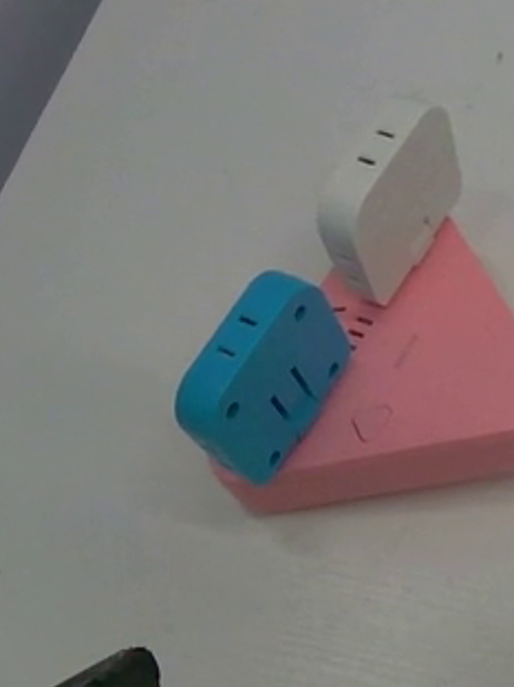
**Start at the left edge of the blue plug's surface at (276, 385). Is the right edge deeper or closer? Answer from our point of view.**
Deeper

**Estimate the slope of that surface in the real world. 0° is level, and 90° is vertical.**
82°

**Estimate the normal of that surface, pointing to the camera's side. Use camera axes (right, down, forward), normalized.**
(0.74, 0.32, -0.59)

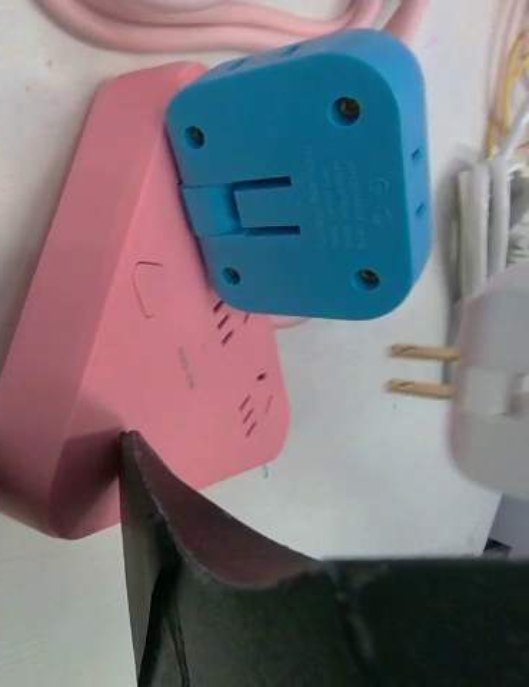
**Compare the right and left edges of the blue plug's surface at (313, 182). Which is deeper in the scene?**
Left

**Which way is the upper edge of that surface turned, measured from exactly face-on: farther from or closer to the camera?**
Closer

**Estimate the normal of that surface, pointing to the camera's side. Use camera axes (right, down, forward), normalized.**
(-0.42, 0.61, -0.67)

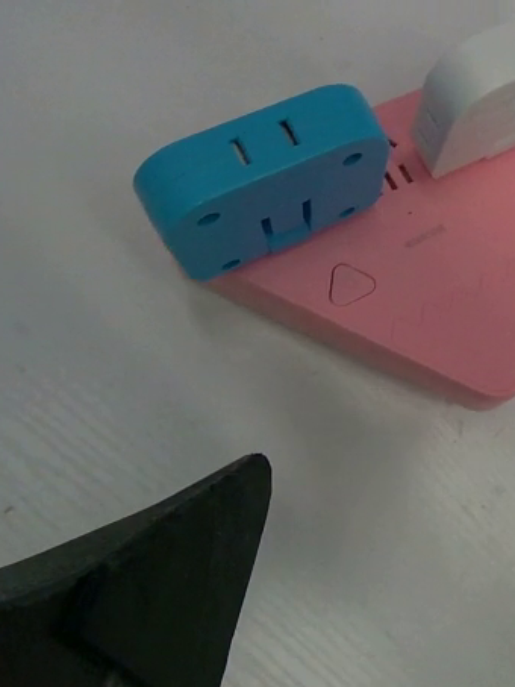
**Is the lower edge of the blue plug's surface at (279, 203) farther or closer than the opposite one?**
Farther

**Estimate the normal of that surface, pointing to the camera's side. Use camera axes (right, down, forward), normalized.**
(0.45, 0.87, -0.22)

